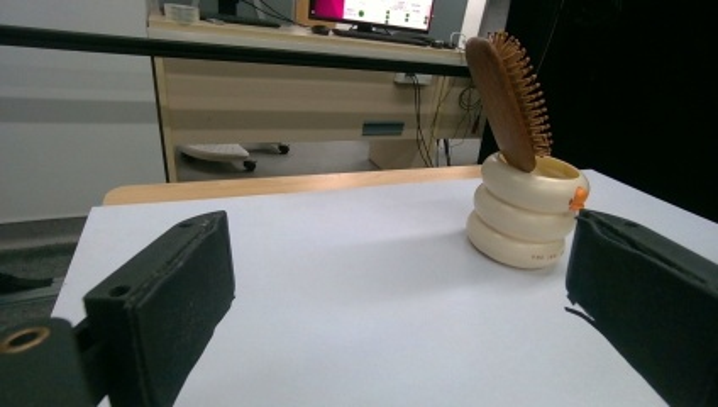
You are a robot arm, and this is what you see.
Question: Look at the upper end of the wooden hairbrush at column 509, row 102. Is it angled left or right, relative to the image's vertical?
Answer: left

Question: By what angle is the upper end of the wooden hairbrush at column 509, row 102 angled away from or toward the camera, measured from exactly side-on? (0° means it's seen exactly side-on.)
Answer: toward by 15°

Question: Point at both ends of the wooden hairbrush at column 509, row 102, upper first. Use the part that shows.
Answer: column 484, row 31 and column 532, row 170

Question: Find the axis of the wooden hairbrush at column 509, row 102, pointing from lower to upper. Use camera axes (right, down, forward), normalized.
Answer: [-0.45, -0.83, -0.33]

